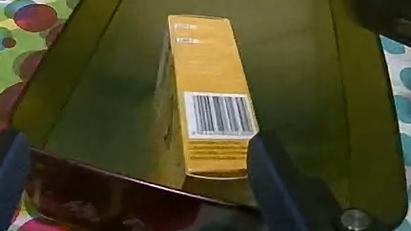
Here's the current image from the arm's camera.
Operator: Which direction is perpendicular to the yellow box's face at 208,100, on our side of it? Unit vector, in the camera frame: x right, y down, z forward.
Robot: (0.15, -0.63, -0.76)
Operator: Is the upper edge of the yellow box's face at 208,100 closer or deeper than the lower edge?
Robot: deeper
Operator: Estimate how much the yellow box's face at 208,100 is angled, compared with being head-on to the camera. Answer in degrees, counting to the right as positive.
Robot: 12
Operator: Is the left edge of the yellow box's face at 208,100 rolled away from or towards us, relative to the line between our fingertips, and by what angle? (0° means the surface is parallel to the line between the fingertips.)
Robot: towards us by 1°
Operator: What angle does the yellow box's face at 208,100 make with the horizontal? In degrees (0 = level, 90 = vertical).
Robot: 2°
